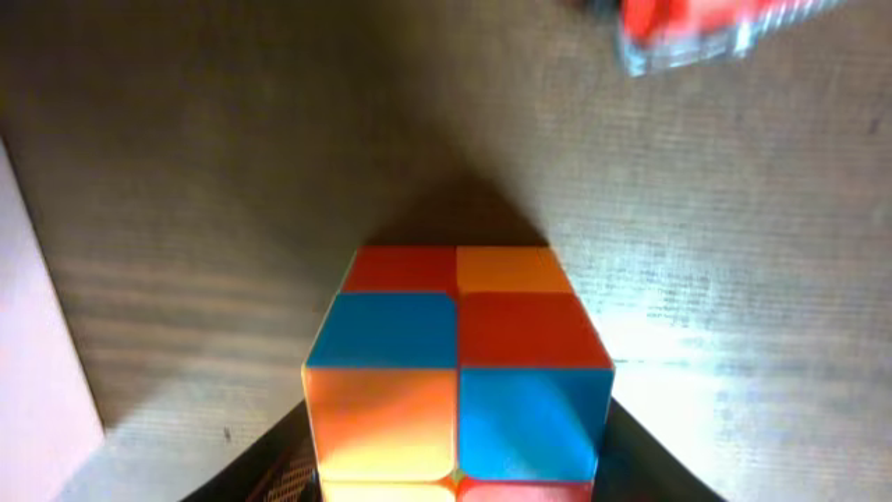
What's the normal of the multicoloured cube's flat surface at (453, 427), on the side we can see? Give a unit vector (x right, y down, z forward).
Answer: [-0.01, 0.37, -0.93]
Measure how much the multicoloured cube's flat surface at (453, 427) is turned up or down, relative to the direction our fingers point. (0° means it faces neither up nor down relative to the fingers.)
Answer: up by 3°
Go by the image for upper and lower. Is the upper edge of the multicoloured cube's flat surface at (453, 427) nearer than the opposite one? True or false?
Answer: true
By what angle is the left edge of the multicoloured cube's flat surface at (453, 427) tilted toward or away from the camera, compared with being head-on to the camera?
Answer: 0°
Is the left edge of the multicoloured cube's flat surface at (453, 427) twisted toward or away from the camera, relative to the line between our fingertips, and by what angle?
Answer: away by 1°
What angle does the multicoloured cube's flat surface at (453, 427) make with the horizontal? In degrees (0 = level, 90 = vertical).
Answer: 2°
